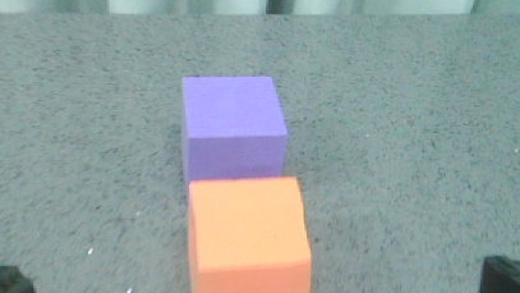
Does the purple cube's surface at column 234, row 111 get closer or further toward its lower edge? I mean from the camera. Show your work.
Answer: Normal (right, down, forward): [0.10, -0.73, -0.67]
Result: Closer.
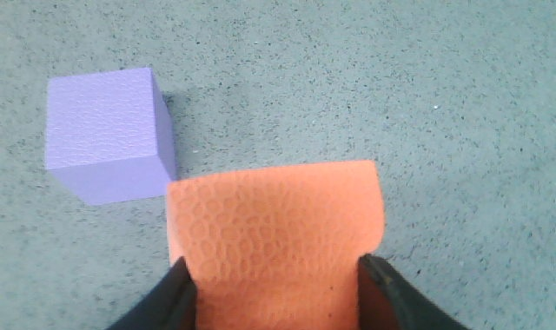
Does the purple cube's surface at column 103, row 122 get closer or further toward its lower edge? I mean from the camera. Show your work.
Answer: Normal (right, down, forward): [0.00, -0.42, -0.91]
Result: Closer.
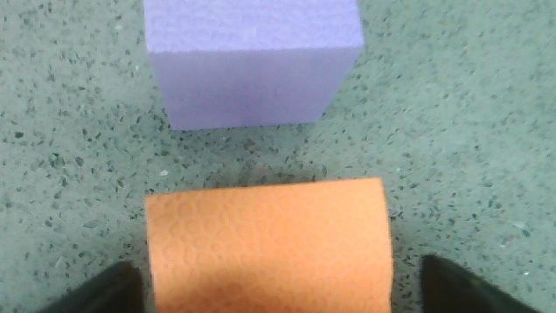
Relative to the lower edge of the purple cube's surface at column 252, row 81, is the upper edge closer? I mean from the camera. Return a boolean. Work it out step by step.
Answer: Normal (right, down, forward): [0.11, 0.96, -0.27]
Result: True
